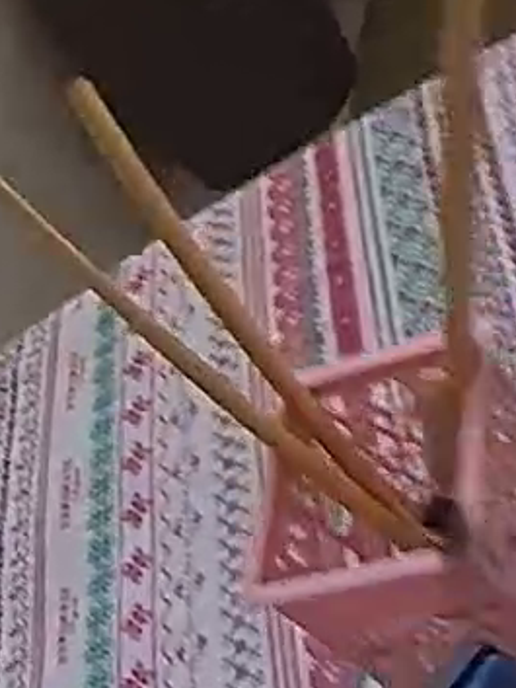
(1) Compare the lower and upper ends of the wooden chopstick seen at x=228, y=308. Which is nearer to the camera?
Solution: Lower
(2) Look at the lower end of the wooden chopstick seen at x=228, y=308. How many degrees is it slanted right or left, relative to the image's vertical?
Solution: 37° right
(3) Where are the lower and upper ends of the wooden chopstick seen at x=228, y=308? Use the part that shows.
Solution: x=404, y=522 and x=72, y=82
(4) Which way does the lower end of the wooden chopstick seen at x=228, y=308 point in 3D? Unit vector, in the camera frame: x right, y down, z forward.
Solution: (0.64, 0.76, -0.13)
